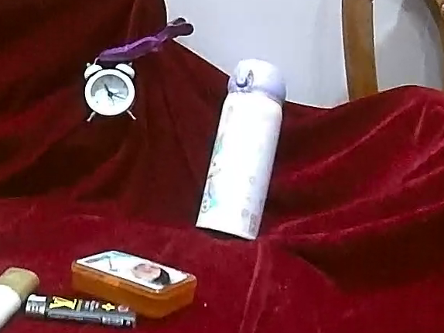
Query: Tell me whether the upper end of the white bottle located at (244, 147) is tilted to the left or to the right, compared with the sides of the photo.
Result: Right
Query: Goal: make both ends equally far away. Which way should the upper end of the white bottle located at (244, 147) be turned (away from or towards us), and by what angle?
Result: Turn it towards us by 15 degrees
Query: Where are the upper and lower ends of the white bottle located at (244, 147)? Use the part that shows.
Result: (264, 60) and (223, 233)
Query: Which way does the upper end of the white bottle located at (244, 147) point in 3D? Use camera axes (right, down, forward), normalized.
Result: x=0.25, y=-0.95, z=0.21
